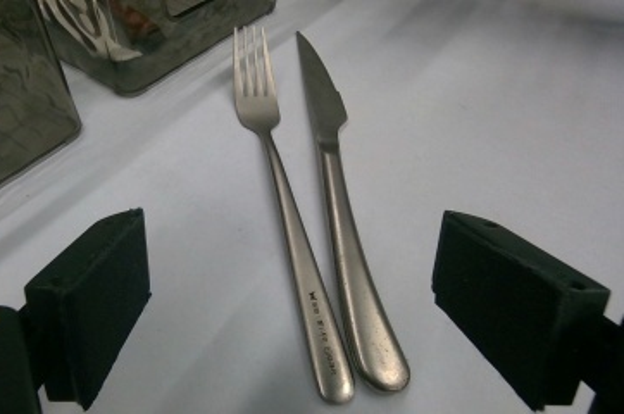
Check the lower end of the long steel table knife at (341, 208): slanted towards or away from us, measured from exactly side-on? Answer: Towards.
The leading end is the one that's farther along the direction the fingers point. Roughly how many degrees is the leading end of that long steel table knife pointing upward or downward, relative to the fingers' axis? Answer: 35 degrees up.
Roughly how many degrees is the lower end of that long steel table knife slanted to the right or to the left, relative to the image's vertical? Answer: 10 degrees right.
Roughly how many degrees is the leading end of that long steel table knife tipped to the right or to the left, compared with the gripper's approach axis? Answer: 1 degree left.
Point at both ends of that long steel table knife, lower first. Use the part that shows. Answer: (375, 392) and (308, 30)
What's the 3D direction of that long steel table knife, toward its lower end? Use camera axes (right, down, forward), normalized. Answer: (0.10, 0.80, -0.60)
